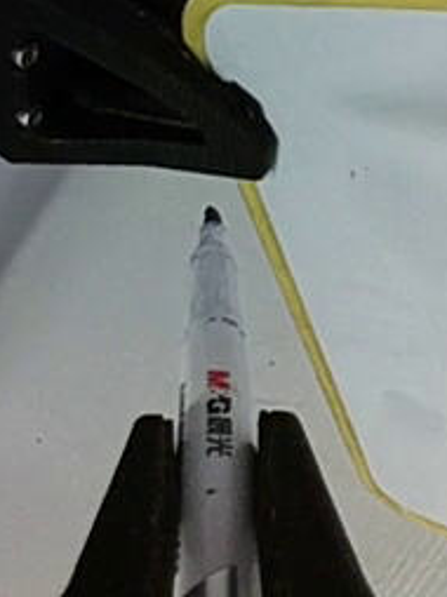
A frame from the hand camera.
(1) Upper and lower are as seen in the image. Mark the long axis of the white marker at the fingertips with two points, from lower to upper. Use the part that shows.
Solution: [219, 596] and [213, 207]
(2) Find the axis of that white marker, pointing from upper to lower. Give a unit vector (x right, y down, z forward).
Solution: x=0.02, y=0.58, z=-0.81
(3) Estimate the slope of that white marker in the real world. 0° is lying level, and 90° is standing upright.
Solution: 25 degrees
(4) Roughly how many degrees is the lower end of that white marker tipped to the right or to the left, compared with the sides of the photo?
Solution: 1 degree right
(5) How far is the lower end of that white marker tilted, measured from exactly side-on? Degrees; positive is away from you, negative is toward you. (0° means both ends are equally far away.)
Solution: -51
